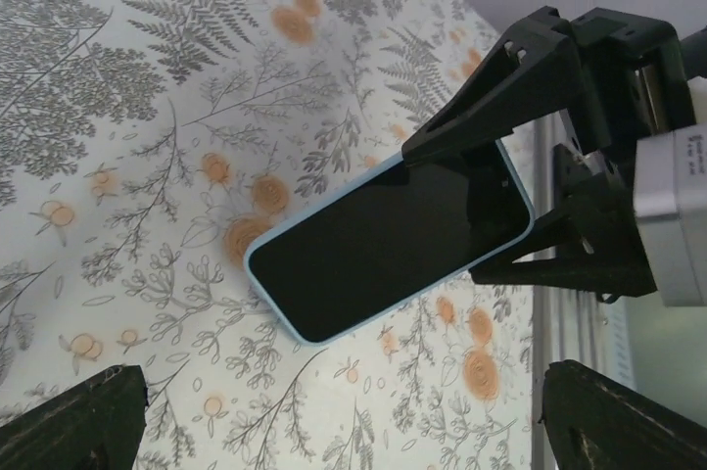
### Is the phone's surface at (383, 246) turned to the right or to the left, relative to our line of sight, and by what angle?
Right by 4°.

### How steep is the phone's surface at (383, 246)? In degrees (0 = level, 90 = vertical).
56°.

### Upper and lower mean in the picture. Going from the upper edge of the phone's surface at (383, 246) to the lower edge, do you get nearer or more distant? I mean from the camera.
More distant.

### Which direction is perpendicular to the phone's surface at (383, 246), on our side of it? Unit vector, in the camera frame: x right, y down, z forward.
[0.00, 0.35, -0.94]

